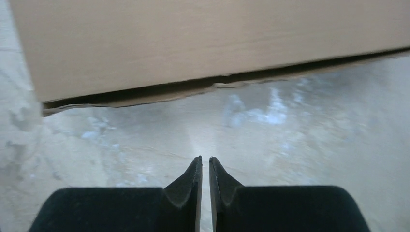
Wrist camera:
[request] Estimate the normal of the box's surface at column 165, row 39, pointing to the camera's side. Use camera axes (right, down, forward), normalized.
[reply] [0.03, 0.15, -0.99]
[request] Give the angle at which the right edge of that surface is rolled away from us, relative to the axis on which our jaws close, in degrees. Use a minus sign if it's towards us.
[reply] 2
